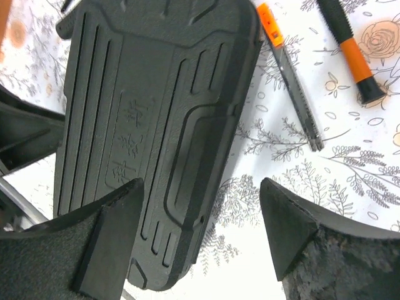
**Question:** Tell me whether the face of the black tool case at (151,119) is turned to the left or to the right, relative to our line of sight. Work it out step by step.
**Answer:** Normal (right, down, forward): x=-0.33, y=0.15, z=-0.93
Result: to the left

